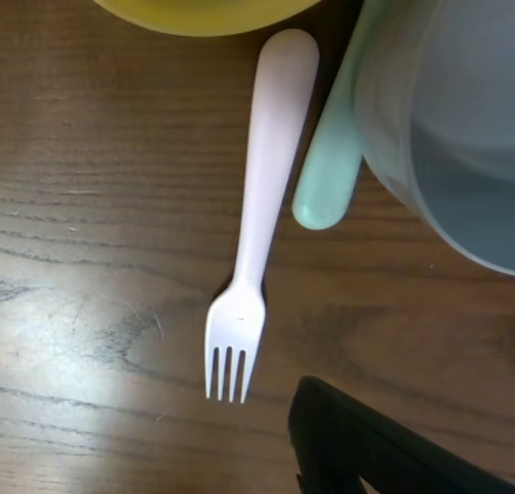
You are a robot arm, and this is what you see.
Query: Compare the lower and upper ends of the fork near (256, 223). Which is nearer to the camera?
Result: Upper
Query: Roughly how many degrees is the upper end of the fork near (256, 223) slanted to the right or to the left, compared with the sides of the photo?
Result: 12 degrees right
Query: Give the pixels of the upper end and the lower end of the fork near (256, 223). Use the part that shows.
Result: (296, 30) and (219, 400)
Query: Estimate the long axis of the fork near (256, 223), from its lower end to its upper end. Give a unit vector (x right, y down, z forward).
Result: x=0.19, y=-0.94, z=-0.30
